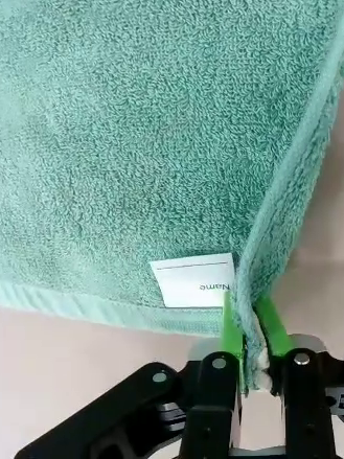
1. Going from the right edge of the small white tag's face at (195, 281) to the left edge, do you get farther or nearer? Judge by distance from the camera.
farther
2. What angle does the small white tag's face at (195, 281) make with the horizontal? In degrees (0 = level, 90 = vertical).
3 degrees
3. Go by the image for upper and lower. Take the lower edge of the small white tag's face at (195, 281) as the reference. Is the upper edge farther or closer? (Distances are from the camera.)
closer
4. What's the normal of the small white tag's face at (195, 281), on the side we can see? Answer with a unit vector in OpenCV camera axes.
[-0.36, 0.42, -0.83]
